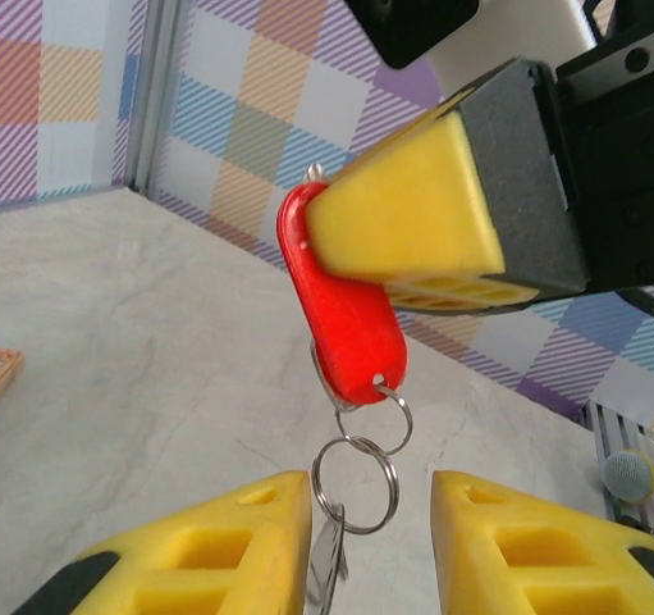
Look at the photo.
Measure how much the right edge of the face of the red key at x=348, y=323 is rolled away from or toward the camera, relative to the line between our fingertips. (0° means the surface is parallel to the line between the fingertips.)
36 deg away
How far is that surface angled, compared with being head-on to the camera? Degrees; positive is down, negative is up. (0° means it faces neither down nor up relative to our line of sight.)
-8
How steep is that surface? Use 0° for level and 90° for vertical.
47 deg
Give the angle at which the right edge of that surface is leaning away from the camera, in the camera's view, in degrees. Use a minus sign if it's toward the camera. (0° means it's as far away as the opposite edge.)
34
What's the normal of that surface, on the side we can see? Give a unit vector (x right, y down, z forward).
x=0.52, y=-0.14, z=-0.84
